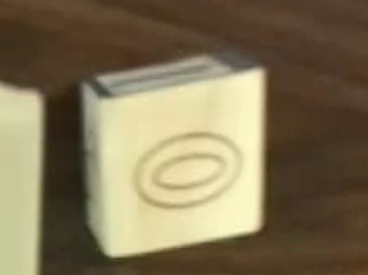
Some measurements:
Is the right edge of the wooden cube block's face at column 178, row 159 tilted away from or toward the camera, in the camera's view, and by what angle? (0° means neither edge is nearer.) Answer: 15 degrees away from the camera
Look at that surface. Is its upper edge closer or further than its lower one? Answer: closer
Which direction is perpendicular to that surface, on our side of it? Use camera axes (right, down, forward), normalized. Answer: (0.25, 0.17, -0.95)
